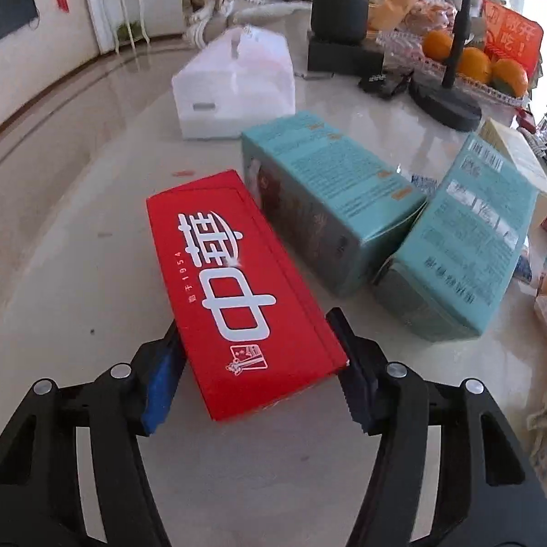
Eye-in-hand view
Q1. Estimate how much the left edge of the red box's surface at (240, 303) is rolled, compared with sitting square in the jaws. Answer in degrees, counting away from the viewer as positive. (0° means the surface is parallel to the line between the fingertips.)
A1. -1

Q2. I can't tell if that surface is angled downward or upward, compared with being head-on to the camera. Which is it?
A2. up

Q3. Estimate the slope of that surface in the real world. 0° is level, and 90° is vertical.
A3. 3 degrees

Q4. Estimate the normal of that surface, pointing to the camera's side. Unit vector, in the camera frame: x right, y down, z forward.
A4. [0.07, -0.51, -0.86]

